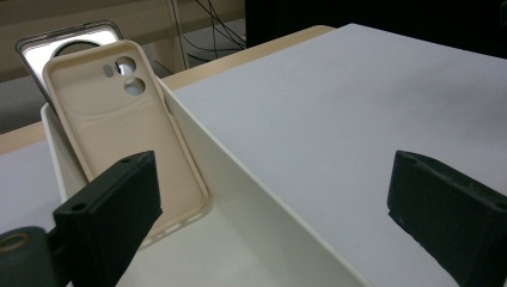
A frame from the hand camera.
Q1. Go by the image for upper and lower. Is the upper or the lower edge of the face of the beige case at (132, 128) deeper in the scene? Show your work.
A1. Normal (right, down, forward): [0.33, -0.16, -0.93]
Result: upper

